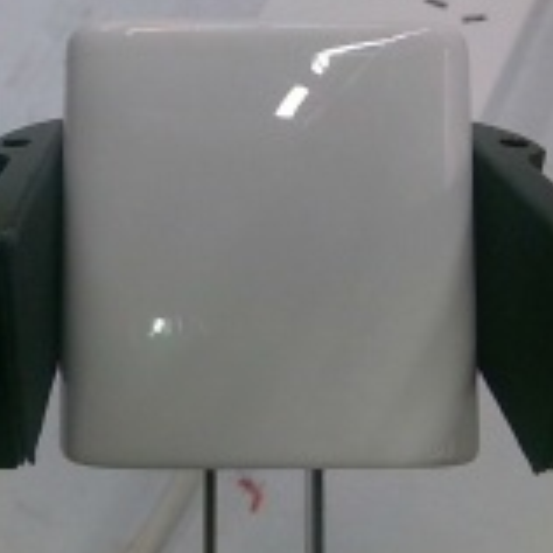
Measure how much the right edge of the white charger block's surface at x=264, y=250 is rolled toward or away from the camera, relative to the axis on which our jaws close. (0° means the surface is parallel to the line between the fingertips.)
3 deg toward the camera
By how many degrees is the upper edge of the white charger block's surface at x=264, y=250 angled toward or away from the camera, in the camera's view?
2 deg toward the camera
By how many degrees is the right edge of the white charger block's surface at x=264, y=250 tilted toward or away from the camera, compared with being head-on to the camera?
2 deg away from the camera
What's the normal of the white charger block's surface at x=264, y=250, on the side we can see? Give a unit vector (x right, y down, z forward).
x=0.06, y=0.06, z=-1.00
